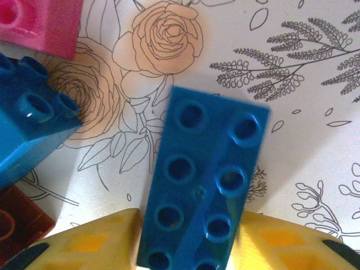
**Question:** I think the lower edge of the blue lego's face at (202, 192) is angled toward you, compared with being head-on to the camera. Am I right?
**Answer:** nope

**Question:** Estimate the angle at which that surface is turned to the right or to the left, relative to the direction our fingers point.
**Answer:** left by 2°

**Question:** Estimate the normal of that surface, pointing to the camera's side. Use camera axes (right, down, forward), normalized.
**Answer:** x=-0.04, y=0.16, z=-0.99

